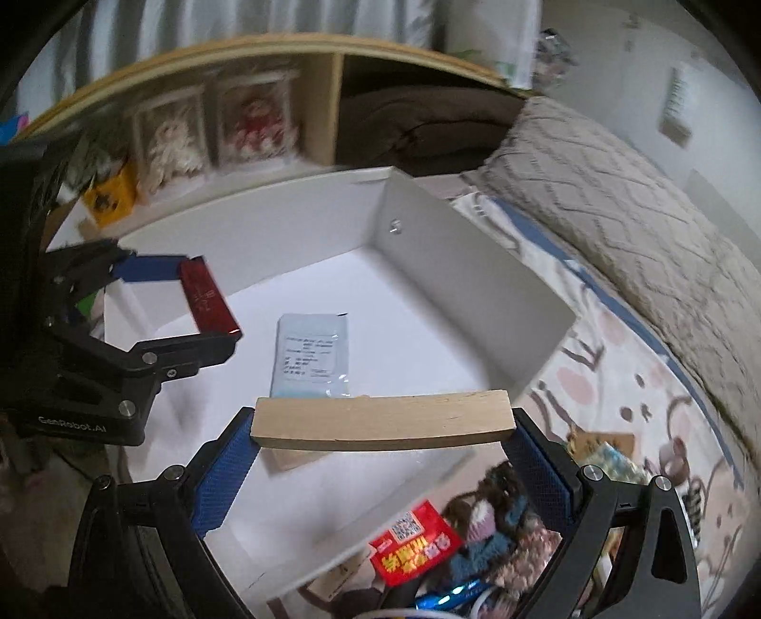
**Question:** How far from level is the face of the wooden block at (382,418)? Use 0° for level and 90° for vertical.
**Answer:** 12 deg

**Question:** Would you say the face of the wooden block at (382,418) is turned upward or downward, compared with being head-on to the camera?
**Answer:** up

